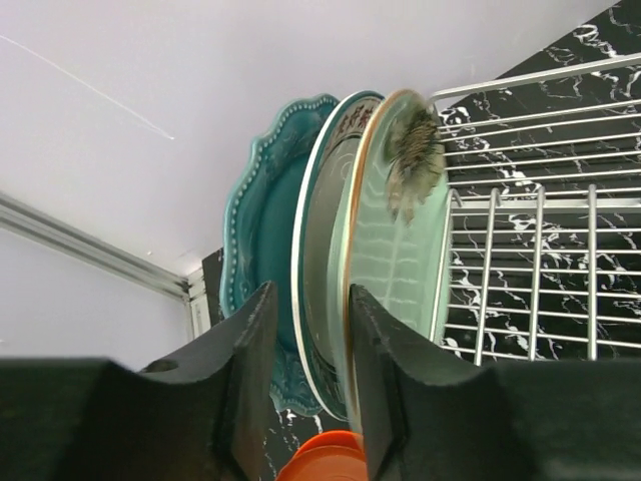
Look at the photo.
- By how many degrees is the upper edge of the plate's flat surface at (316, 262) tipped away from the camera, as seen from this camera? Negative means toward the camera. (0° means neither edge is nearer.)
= -5
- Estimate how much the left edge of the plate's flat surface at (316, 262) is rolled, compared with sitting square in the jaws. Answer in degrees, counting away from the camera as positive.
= -55
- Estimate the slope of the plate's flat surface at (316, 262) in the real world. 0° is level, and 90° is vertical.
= 87 deg
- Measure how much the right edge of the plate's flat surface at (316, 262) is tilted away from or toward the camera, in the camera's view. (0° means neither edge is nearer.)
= 55 deg away
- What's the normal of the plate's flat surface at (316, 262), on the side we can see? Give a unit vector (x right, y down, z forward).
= [0.82, 0.02, -0.57]
